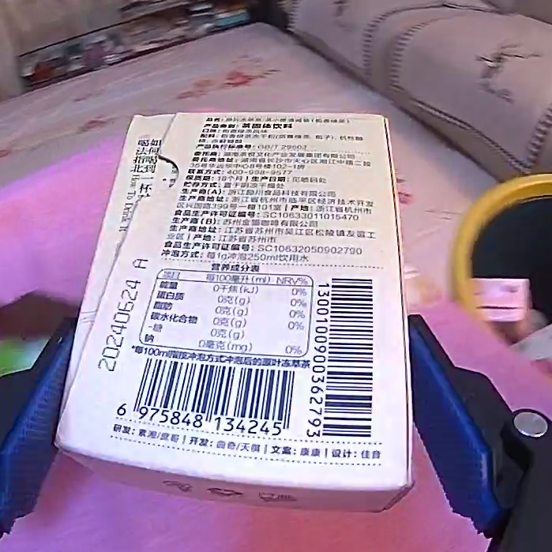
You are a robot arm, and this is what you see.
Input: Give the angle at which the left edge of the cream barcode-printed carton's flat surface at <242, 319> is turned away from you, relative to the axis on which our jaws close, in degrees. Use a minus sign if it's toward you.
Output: 7
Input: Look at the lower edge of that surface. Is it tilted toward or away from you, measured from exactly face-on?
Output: toward
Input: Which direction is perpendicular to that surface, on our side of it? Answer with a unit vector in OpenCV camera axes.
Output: (-0.04, -0.54, -0.84)
